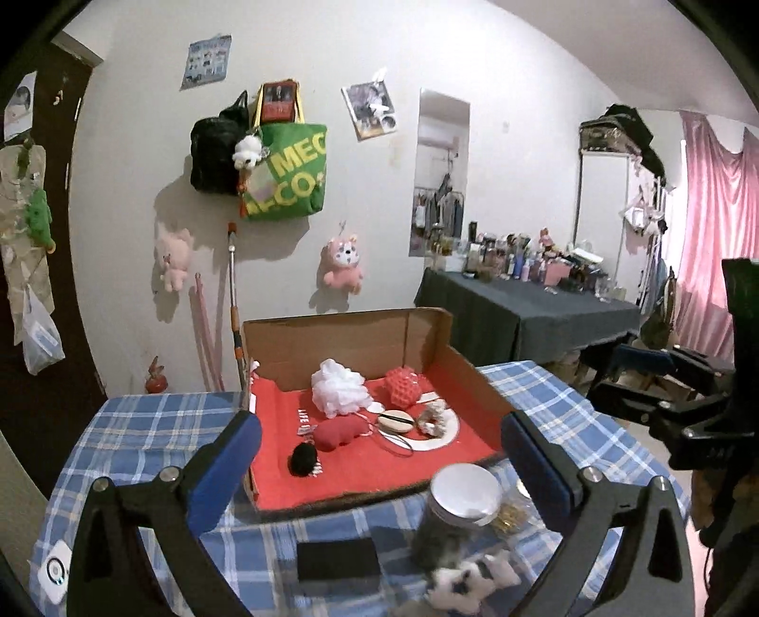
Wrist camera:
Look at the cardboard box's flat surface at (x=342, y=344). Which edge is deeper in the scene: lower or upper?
Lower.
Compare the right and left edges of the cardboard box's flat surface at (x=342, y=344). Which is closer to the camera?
Left.
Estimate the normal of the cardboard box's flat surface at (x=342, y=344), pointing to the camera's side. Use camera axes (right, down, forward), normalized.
x=0.34, y=0.31, z=-0.89
